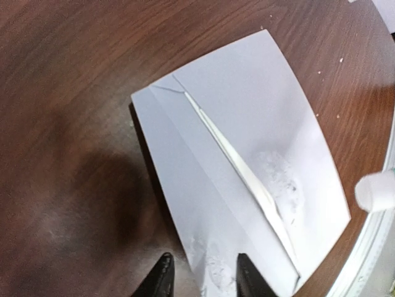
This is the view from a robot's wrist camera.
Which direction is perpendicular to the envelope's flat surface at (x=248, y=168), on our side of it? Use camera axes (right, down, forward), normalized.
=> [0.36, -0.04, -0.93]
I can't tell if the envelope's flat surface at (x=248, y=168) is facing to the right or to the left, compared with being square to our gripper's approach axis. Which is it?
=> Right
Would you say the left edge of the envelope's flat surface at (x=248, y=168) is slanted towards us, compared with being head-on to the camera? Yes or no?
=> Yes
